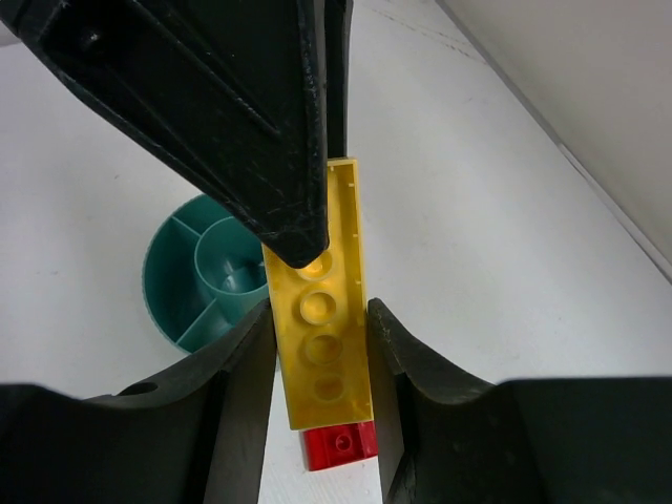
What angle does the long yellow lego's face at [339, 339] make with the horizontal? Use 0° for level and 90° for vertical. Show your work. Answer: Normal (right, down, forward): (0.11, 0.26, -0.96)
Up: (0.08, -0.42, -0.90)
Result: 40 degrees
